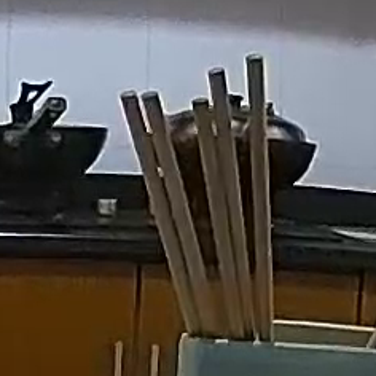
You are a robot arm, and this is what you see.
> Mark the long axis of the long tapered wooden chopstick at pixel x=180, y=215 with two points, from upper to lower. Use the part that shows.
x=146, y=93 and x=211, y=337
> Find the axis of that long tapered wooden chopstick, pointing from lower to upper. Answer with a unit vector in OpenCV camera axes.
(-0.23, -0.90, -0.37)
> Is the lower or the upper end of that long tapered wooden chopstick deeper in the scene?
The lower end
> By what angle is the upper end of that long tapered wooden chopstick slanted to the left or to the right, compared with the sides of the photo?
15° to the left
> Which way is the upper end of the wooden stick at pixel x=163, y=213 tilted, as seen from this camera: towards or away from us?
Towards us
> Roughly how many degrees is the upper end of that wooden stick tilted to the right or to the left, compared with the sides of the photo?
17° to the left
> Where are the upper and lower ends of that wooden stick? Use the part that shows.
x=126, y=92 and x=198, y=335
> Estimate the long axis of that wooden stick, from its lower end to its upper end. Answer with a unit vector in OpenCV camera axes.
(-0.24, -0.90, -0.38)
